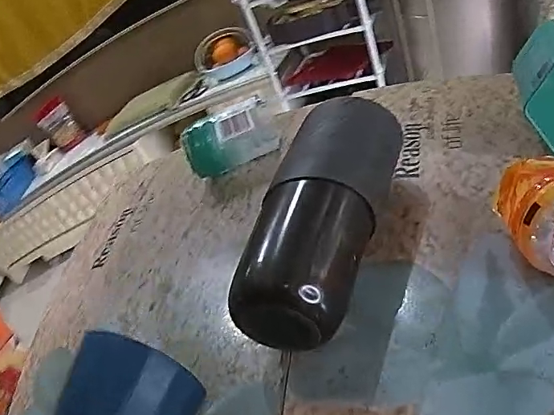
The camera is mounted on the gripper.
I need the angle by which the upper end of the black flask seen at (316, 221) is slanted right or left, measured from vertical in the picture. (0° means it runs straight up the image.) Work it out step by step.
Ends: upper (368, 99); lower (274, 349)
Result: 20 deg right
